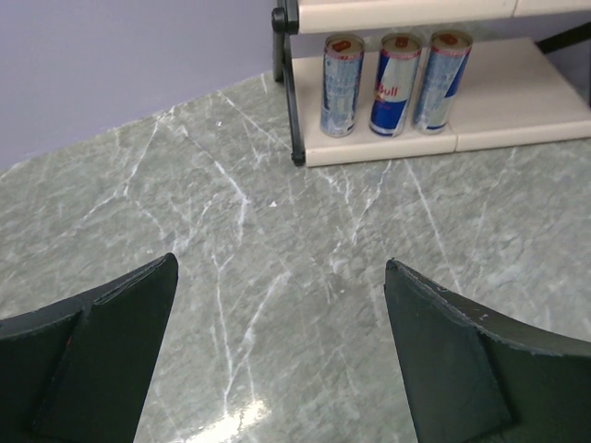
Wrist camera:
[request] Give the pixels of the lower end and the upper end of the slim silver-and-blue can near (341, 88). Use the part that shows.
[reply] (337, 137) and (346, 34)
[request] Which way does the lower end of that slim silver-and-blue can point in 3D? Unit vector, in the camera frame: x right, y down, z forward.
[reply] [0.02, 0.61, 0.80]
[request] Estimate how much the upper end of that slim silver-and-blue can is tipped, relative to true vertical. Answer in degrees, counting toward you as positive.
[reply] -3
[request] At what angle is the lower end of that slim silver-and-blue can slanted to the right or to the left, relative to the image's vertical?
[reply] to the left by 5 degrees
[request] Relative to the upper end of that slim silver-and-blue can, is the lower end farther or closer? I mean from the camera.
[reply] farther
